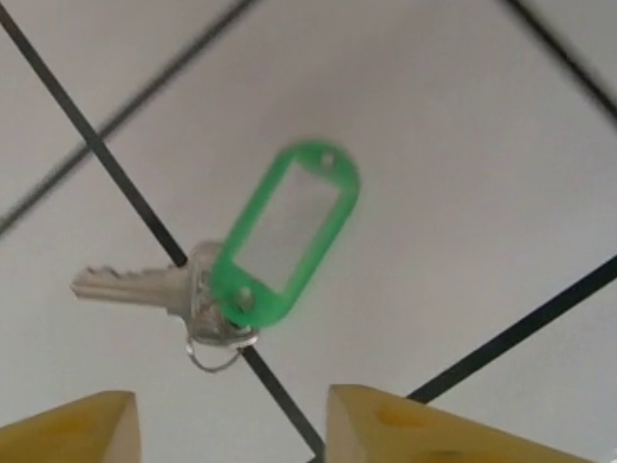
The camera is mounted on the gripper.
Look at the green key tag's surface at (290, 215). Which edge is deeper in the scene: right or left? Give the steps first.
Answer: Normal (right, down, forward): [-0.19, 0.11, -0.98]
Result: Left
